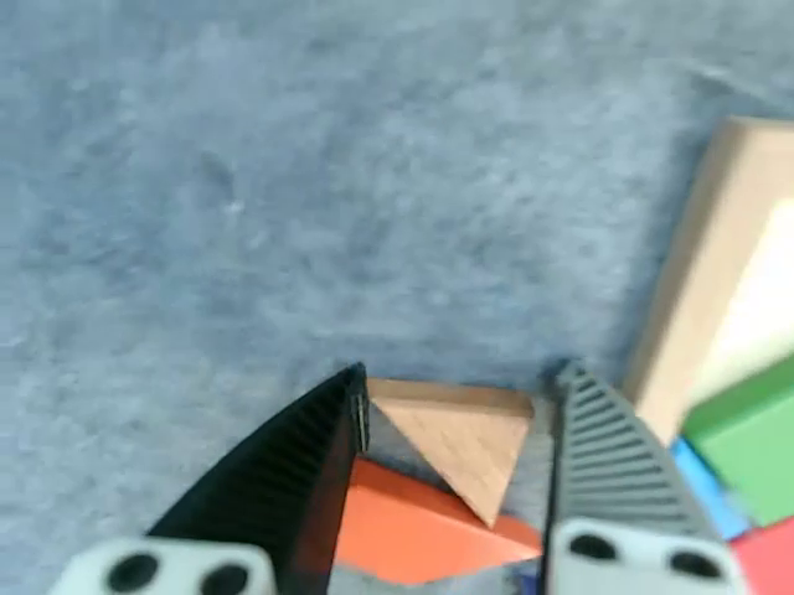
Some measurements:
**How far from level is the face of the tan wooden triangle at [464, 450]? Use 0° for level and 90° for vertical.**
4°

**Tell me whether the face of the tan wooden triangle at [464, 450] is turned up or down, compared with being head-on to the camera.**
down

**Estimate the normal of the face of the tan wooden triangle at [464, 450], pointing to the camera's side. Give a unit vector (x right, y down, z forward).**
[-0.08, 0.43, -0.90]

